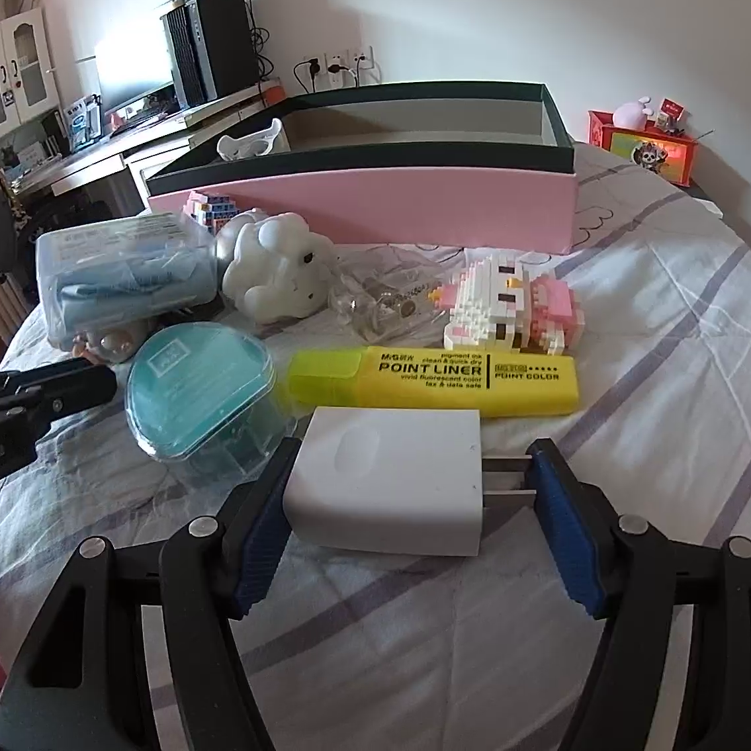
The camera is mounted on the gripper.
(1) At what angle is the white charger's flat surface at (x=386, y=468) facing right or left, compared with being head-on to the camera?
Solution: Left by 8 degrees.
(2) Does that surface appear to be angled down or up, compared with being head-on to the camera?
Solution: Up.
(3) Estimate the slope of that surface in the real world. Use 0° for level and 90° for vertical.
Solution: 7 degrees.
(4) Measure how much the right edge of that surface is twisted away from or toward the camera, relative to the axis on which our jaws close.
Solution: Toward the camera by 4 degrees.
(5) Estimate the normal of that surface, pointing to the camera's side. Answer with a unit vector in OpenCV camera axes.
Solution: [-0.12, -0.75, -0.65]
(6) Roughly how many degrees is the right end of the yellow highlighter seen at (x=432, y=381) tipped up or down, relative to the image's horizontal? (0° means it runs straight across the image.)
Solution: Down by 2 degrees.
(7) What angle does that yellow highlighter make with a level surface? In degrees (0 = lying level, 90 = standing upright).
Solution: 0 degrees.
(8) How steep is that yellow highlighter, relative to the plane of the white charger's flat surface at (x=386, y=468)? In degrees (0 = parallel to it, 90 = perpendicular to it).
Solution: 0 degrees.
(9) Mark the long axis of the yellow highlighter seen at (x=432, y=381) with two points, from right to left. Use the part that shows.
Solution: (x=579, y=385) and (x=286, y=373)
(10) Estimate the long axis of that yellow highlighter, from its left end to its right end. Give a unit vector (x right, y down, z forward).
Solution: [0.97, 0.05, -0.24]
